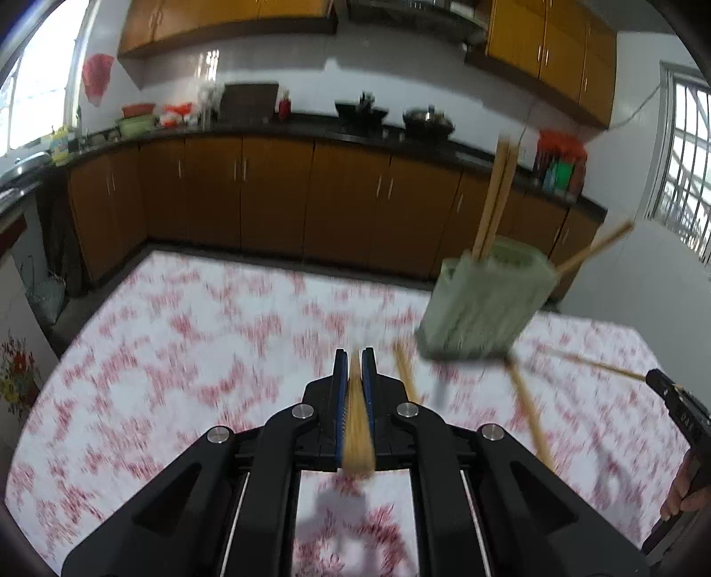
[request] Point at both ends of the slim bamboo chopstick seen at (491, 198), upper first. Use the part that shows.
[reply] (505, 137) and (473, 259)
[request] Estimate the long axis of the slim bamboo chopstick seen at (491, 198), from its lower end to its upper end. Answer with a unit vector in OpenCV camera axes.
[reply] x=-0.15, y=-0.50, z=-0.85
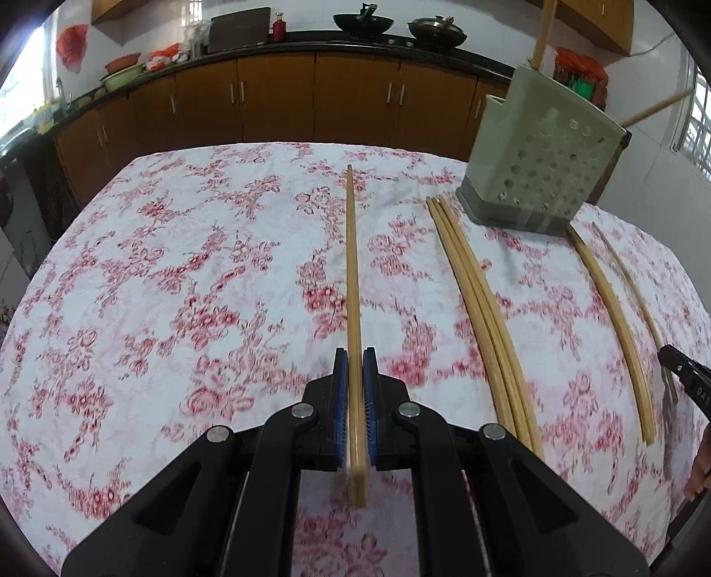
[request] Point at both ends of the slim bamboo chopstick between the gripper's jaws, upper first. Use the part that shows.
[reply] (348, 164) and (360, 508)
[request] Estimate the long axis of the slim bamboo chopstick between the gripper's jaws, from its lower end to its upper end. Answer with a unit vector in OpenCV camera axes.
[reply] x=-0.03, y=-0.75, z=0.66
